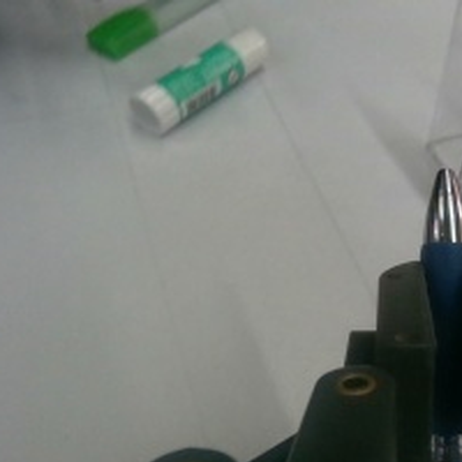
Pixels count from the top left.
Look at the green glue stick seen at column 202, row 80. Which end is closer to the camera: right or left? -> Left.
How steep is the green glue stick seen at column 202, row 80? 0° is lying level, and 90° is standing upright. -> 0 degrees.
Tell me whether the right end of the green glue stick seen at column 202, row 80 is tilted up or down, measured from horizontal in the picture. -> Up.
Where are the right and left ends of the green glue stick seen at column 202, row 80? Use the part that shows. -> column 266, row 41 and column 135, row 121
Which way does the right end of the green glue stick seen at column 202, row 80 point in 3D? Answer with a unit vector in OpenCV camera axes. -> (0.67, -0.62, 0.41)
